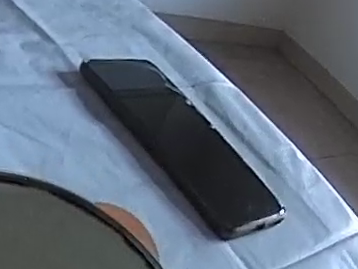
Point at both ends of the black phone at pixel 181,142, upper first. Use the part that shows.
93,49 and 262,239
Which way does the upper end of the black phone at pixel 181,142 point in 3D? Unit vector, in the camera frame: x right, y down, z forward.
(-0.62, -0.65, 0.43)
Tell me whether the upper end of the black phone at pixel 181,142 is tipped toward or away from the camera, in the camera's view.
Away
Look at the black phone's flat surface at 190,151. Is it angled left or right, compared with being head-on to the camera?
Right
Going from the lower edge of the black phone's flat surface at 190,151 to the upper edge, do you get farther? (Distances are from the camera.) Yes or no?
Yes
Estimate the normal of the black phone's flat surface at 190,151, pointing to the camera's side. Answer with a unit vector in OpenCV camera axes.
(0.46, -0.75, -0.48)
